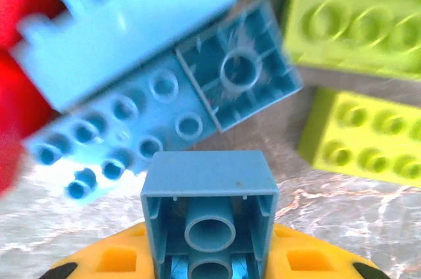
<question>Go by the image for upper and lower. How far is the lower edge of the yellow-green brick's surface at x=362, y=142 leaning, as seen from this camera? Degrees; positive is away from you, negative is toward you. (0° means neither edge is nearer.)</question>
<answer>21</answer>
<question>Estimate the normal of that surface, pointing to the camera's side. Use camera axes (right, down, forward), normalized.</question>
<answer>x=0.05, y=0.29, z=-0.96</answer>
